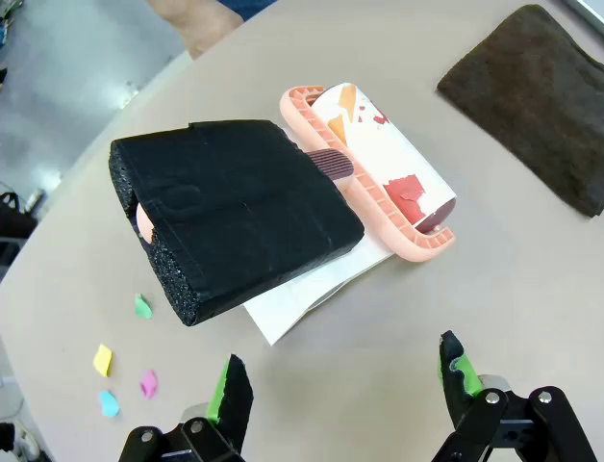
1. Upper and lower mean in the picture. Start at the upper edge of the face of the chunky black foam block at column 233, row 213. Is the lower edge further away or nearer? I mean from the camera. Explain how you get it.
Normal (right, down, forward): [0.40, -0.57, -0.72]
Result: Nearer.
